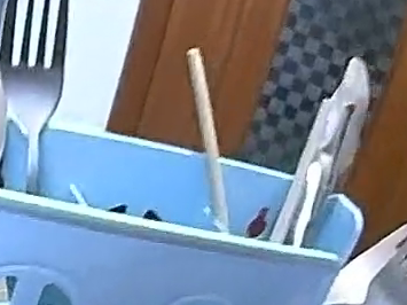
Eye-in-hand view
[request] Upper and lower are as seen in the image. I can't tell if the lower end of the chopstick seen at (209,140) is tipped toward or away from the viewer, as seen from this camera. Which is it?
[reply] Away
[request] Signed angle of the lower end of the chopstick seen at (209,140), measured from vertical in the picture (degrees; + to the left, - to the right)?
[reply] -10
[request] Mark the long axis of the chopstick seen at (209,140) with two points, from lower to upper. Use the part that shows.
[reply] (222,233) and (191,48)
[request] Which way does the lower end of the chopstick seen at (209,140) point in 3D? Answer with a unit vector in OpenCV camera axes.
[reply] [0.14, 0.96, 0.24]
